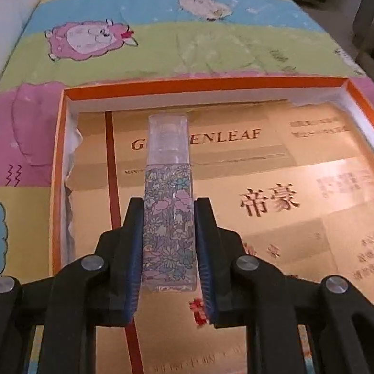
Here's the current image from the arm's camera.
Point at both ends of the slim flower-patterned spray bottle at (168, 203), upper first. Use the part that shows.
(169, 113) and (168, 292)

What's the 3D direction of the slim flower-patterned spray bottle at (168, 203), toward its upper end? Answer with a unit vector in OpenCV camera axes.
(-0.02, -0.92, 0.40)

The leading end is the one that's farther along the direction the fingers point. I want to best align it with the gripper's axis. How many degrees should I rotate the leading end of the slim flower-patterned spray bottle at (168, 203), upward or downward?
Turn it 40° down.

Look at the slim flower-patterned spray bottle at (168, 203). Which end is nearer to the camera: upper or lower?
Lower.

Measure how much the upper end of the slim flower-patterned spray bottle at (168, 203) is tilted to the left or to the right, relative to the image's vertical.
0°.

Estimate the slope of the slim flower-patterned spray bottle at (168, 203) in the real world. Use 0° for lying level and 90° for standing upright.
9°.

